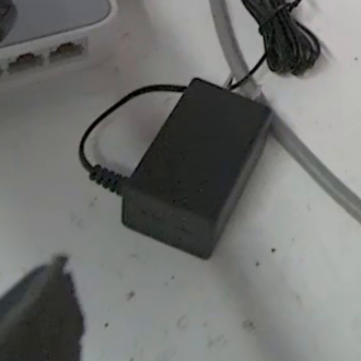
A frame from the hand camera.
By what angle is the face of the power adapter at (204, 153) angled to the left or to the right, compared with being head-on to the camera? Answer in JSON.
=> {"direction": "right", "degrees": 2}
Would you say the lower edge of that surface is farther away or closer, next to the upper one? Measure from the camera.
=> closer
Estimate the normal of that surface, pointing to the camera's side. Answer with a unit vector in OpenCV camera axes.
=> [0.01, -0.52, -0.85]
